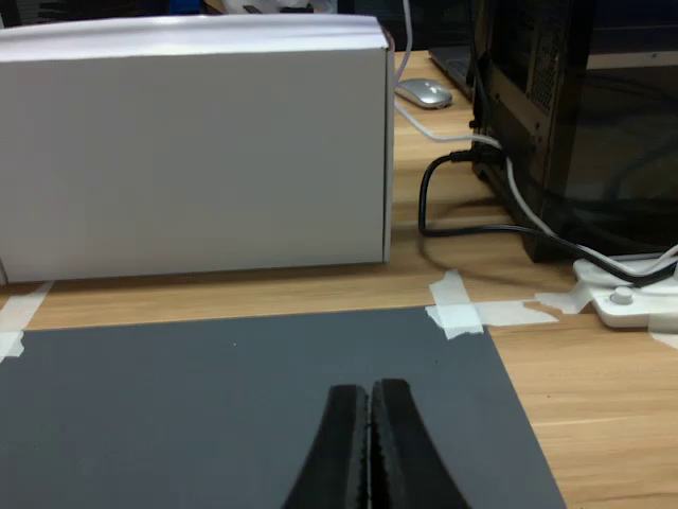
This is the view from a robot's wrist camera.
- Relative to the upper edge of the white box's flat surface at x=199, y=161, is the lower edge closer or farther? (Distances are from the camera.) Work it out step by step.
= Normal (right, down, forward): x=0.07, y=0.58, z=-0.81
Result: Farther.
